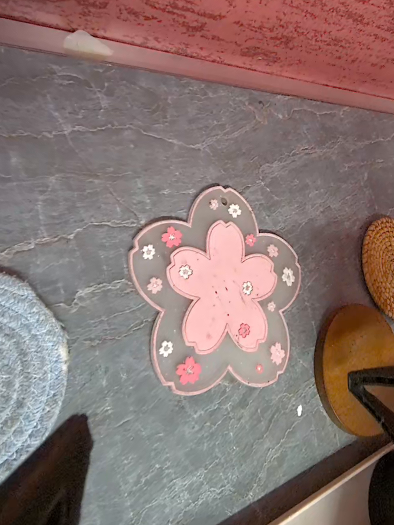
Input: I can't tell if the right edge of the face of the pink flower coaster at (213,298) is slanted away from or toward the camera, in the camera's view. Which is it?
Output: Away
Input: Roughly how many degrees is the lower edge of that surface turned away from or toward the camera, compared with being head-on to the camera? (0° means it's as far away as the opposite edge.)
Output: 7 degrees toward
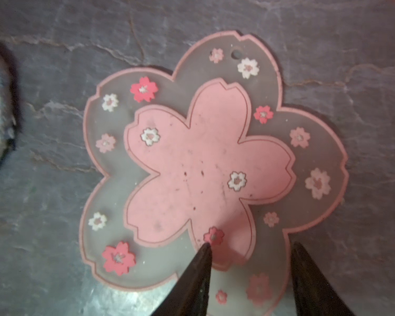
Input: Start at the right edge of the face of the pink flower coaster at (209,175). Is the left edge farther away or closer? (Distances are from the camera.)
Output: Farther away
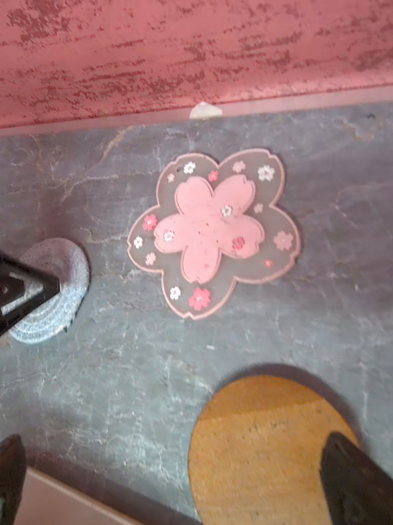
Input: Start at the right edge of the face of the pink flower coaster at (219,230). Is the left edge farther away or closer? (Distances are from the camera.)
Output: Farther away
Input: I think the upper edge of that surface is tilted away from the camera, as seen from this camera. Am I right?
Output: Yep
